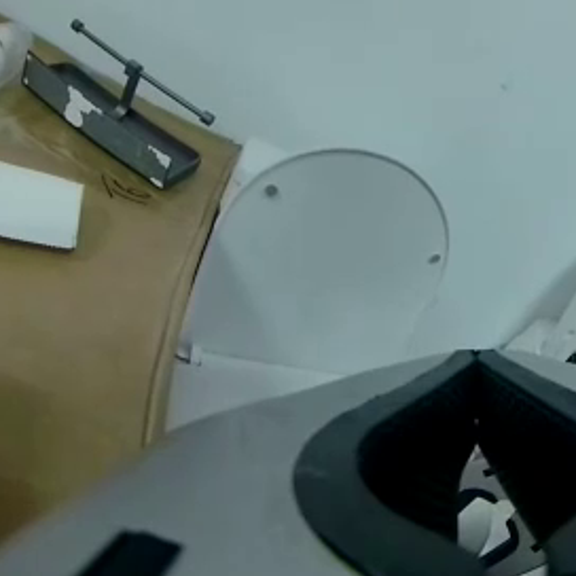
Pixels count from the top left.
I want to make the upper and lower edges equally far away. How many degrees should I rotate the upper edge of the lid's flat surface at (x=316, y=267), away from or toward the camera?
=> turn it 34° away from the camera
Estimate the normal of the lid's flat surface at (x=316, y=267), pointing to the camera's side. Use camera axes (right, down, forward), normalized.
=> (0.06, 0.61, -0.79)
